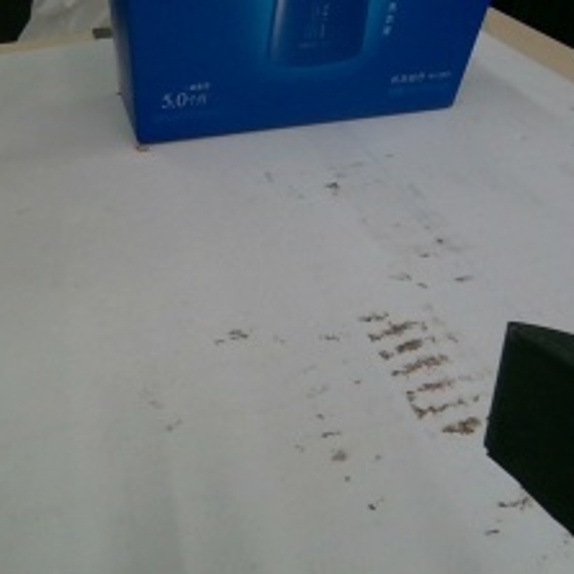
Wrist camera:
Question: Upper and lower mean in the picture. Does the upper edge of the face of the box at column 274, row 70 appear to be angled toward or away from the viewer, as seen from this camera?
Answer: Toward

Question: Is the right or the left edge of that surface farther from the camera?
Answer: Right

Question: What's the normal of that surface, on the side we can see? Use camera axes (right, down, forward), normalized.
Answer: x=0.33, y=0.65, z=-0.68

